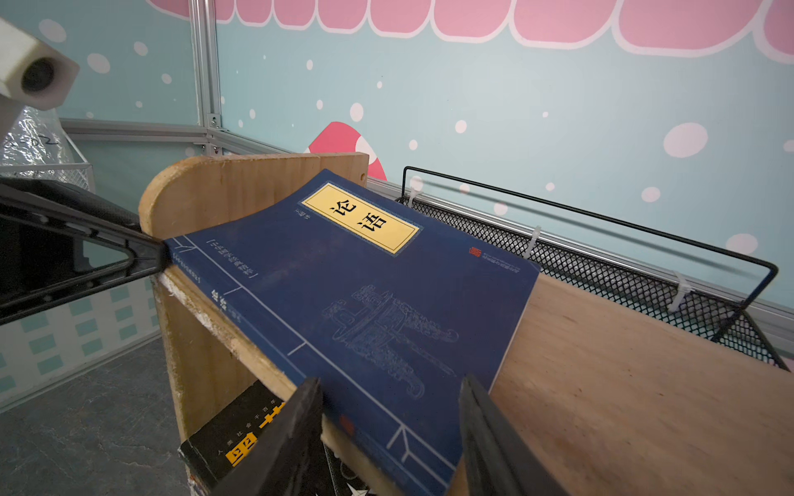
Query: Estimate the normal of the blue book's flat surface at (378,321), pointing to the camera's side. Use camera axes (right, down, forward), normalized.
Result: x=0.11, y=-0.83, z=-0.55
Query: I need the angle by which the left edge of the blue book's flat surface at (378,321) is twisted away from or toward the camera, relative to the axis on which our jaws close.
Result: Toward by 5°
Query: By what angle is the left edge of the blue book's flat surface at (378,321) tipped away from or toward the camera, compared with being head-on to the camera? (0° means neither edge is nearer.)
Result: Toward by 5°
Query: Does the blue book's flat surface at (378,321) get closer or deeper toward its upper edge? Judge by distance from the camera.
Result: Deeper
